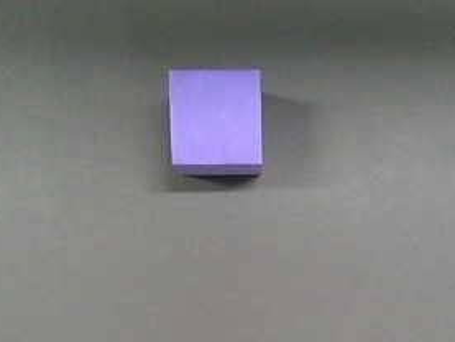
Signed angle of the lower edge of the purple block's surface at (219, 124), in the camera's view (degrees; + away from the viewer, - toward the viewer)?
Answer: -9
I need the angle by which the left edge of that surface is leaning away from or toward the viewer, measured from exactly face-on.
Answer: 4° away
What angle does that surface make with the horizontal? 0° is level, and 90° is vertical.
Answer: 3°
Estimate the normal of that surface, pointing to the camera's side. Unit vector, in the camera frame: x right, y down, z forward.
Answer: x=-0.07, y=-0.09, z=-0.99
